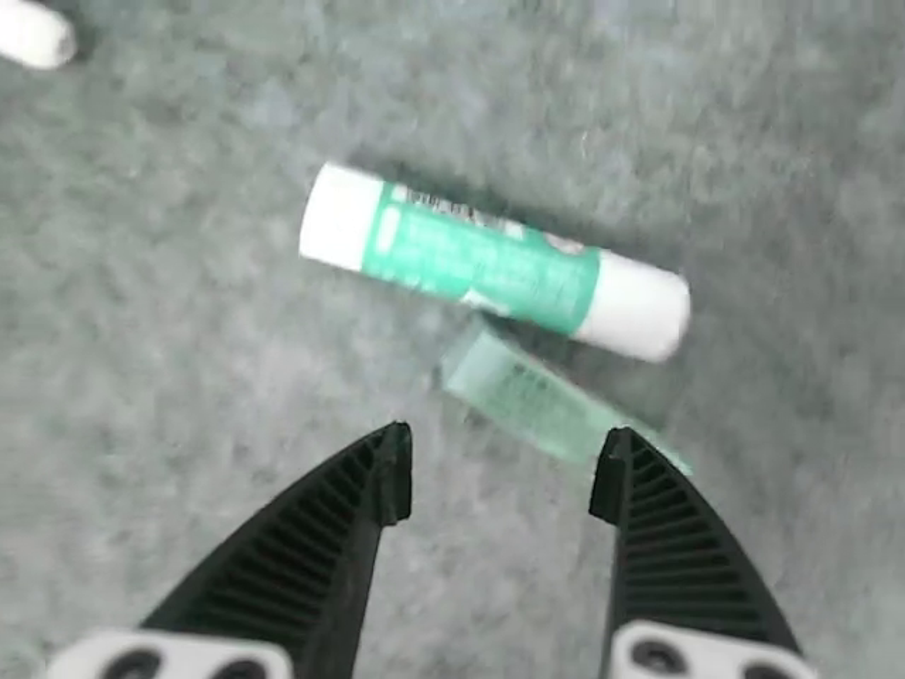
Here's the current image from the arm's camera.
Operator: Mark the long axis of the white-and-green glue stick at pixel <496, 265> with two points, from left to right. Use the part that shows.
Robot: <307, 203> and <686, 326>
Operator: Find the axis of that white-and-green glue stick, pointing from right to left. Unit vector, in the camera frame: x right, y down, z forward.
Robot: x=-0.94, y=-0.27, z=-0.19
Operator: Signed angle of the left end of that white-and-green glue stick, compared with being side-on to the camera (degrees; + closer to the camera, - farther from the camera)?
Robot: 14
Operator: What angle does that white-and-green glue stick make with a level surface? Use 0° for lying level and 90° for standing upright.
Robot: 4°
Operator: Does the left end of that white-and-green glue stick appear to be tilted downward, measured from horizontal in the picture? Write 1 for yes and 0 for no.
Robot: 0
